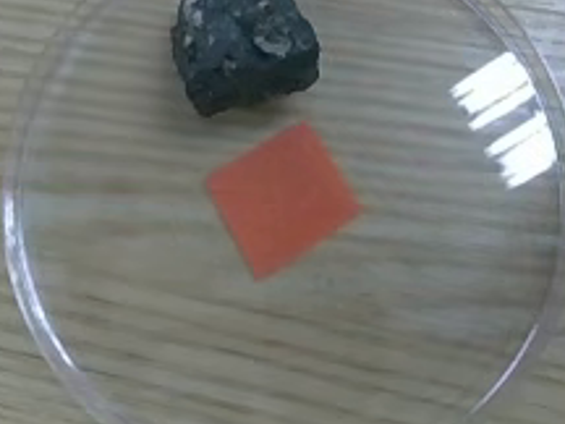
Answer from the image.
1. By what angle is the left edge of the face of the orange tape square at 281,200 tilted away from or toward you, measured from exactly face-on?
0 deg.
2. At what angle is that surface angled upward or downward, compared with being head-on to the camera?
Upward by 7 deg.
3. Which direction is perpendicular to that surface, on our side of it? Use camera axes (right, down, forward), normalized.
(0.00, -0.11, -0.99)
